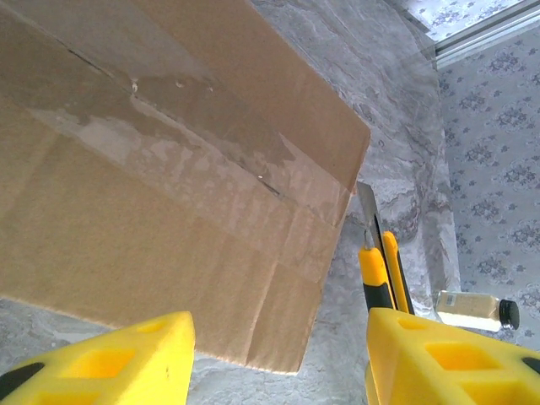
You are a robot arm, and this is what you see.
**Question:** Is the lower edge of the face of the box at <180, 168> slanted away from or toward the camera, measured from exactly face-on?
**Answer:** toward the camera

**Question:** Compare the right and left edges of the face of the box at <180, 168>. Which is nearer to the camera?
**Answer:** the left edge

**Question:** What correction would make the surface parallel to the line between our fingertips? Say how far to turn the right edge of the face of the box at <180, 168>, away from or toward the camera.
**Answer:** turn it 40 degrees toward the camera

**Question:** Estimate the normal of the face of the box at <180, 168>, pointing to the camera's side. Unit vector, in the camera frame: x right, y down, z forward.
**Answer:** (0.62, -0.11, -0.77)

